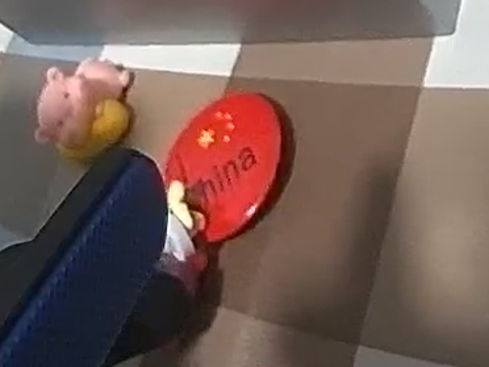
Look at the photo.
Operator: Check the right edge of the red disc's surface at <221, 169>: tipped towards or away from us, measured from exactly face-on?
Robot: towards us
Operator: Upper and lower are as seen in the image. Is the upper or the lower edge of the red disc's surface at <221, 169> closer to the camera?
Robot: the lower edge
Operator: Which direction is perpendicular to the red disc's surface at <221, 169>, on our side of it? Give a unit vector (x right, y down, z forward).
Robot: (-0.59, -0.32, -0.74)
